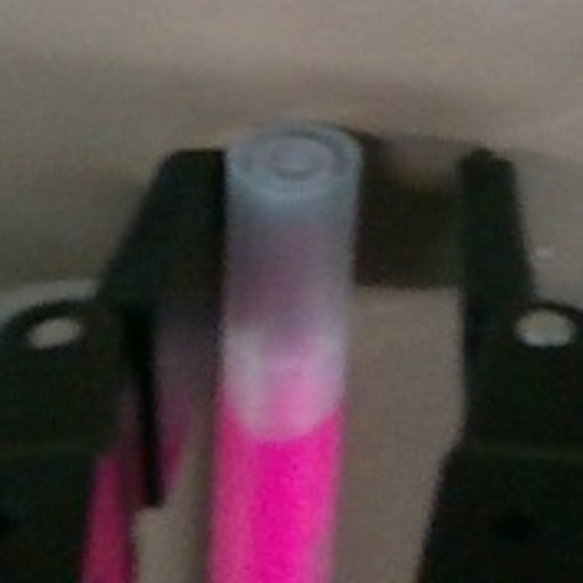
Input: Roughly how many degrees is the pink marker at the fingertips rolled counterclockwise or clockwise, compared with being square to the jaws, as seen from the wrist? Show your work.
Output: Ends: lower (273,581); upper (295,128)
Axis, upper to lower (right, down, forward): [-0.03, 0.79, 0.61]
Fingers: [0.10, -0.43, 0.90]
Result: 5 deg CW
